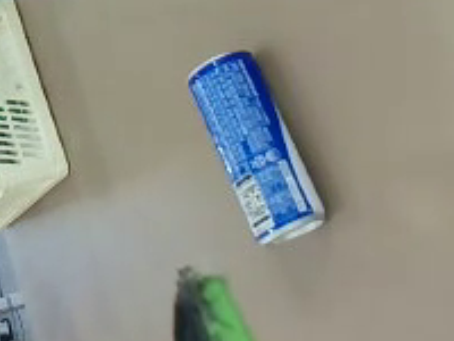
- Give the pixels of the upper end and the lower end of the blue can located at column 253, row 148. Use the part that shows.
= column 213, row 59 and column 291, row 238
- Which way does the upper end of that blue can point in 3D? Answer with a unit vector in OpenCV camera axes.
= [-0.38, -0.89, 0.23]
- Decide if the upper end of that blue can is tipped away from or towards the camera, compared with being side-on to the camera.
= Away
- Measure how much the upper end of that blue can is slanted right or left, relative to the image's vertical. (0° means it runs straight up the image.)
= Left by 23°
